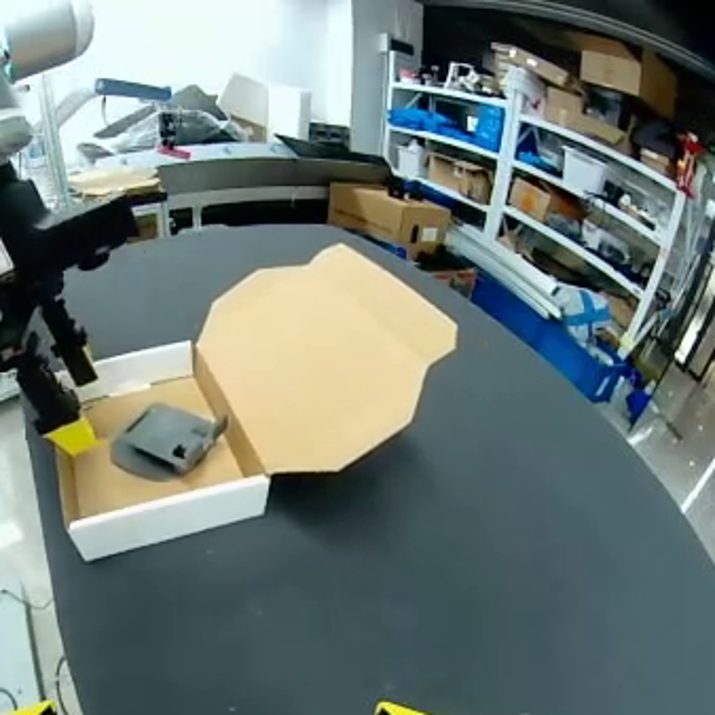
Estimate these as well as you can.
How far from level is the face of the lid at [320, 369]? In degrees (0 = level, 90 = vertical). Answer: 32°
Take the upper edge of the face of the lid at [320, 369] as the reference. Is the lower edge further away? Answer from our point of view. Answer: No
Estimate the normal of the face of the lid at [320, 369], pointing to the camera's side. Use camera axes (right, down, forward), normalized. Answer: [-0.27, -0.63, -0.73]
